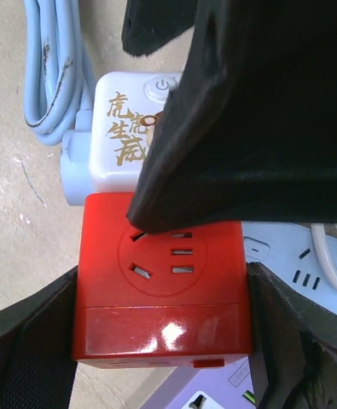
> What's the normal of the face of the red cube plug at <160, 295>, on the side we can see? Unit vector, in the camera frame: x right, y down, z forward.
[-0.03, -0.38, -0.92]
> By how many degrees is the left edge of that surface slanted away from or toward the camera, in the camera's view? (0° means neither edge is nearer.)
3 degrees away
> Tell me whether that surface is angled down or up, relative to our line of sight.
up
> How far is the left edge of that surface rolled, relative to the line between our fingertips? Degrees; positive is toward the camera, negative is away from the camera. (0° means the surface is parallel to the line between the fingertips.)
1
